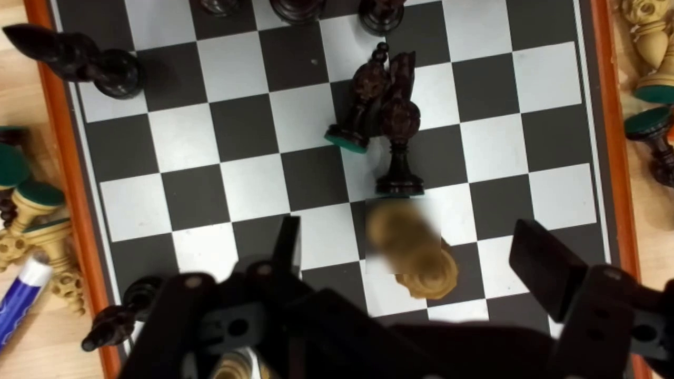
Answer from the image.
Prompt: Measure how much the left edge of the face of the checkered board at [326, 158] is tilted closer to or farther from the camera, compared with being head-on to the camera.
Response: 1 degree farther from the camera.

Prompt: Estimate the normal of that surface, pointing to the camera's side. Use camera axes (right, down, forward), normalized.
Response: [0.01, 0.08, -1.00]

